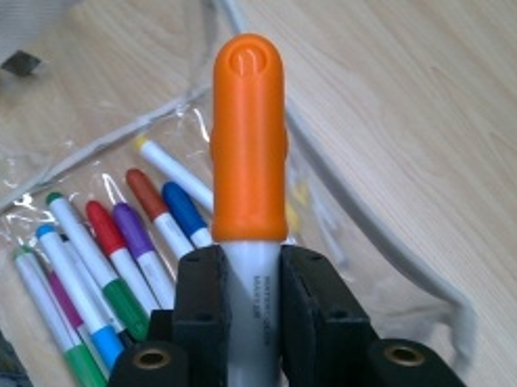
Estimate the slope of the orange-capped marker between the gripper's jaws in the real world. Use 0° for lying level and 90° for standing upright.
11 deg
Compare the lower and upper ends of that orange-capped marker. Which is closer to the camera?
Lower
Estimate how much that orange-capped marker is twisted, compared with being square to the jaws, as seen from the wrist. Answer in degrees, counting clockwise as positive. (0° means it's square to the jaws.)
1
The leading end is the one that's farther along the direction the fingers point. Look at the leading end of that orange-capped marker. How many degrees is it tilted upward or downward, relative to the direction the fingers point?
68 deg up
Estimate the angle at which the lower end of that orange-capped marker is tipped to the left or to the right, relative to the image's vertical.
1 deg left
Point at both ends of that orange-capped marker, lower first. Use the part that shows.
(249, 242) and (251, 34)
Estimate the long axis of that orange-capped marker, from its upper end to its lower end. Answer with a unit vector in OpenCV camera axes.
(0.00, 0.98, -0.19)
